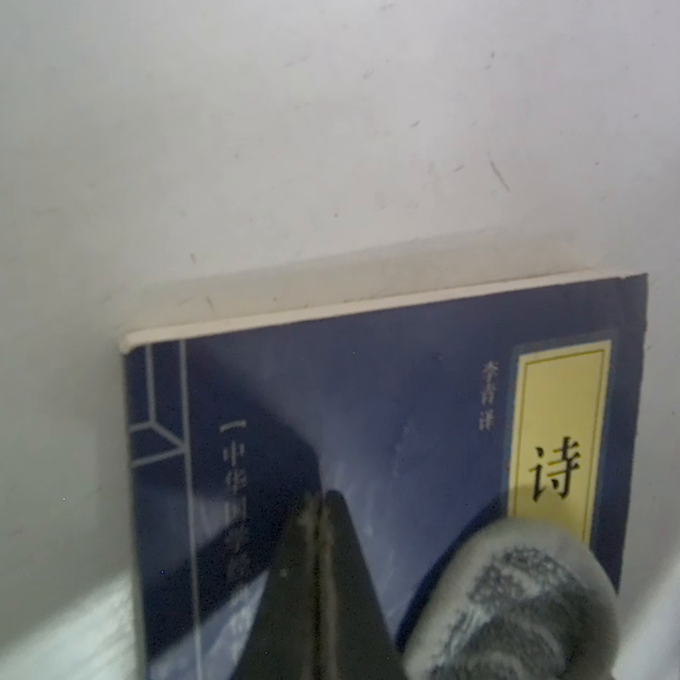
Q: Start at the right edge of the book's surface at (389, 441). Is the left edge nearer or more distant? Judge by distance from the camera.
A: nearer
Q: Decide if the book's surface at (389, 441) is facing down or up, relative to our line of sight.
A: down
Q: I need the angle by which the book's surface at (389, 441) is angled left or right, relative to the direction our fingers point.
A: right by 26°
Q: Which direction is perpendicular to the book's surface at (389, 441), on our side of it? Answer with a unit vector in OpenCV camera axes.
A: [0.45, 0.32, -0.83]
